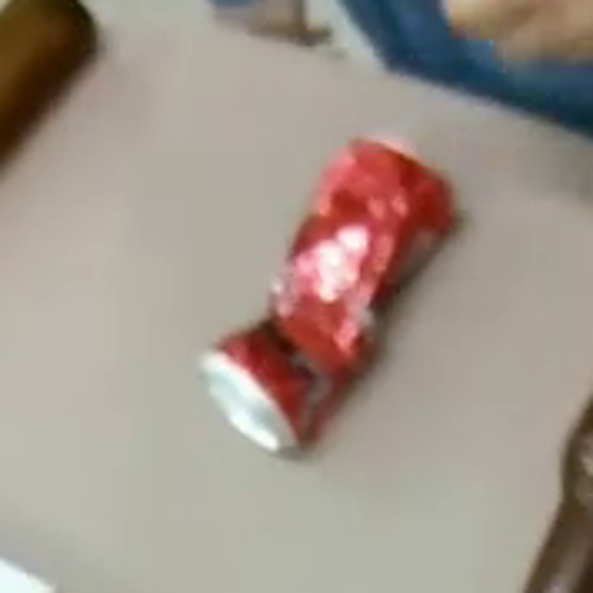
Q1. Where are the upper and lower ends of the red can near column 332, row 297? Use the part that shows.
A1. column 421, row 160 and column 244, row 434

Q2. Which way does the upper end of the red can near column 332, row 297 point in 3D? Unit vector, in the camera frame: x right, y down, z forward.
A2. [0.50, -0.79, 0.35]

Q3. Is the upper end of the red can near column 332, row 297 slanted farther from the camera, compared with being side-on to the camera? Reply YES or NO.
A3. YES

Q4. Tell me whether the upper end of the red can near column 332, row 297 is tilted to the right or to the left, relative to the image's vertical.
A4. To the right.

